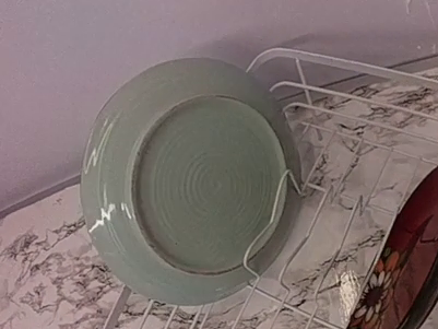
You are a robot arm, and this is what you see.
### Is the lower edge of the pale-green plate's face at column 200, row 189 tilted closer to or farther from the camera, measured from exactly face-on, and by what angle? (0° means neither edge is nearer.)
6 deg farther.

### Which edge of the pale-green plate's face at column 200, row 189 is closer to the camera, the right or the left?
Left.

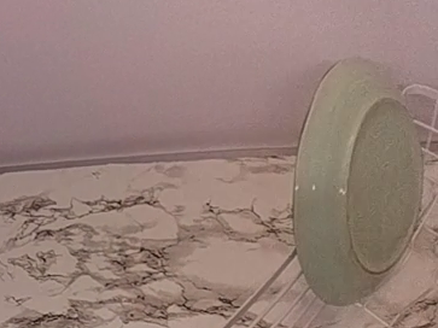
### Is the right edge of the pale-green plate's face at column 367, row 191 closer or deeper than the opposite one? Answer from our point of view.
Deeper.

